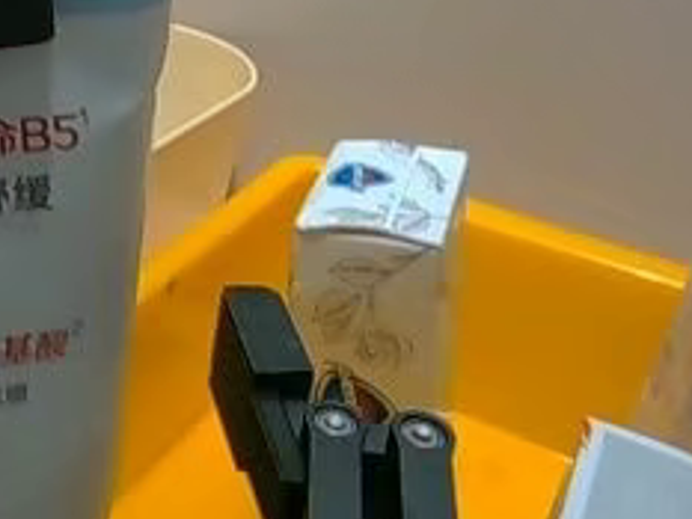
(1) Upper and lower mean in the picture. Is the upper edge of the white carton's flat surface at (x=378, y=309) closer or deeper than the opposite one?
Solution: Closer.
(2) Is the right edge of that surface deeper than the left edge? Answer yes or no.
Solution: No.
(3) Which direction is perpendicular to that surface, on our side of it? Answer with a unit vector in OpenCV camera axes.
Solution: (-0.17, 0.42, -0.89)
